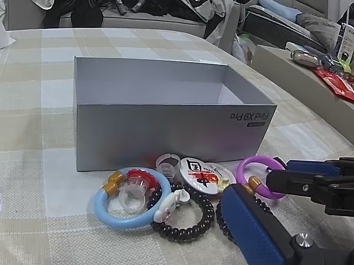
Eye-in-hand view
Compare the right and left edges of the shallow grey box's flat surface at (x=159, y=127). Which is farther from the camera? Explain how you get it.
Normal (right, down, forward): x=0.36, y=0.58, z=-0.73
Result: Right.
